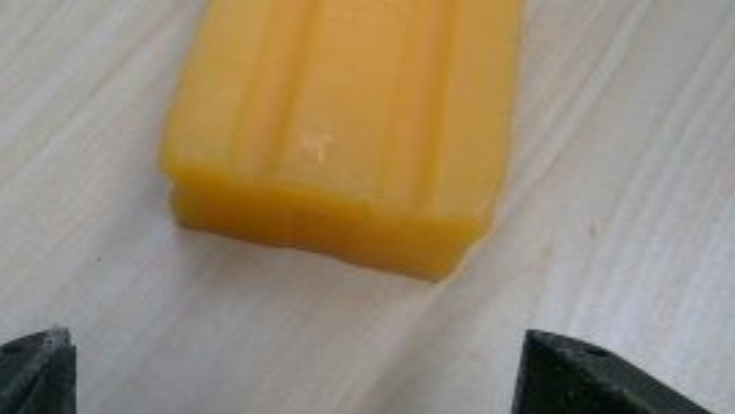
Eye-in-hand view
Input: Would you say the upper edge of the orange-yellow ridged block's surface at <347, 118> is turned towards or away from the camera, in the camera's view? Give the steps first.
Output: Normal (right, down, forward): x=0.19, y=-0.45, z=-0.87
Result: Away.
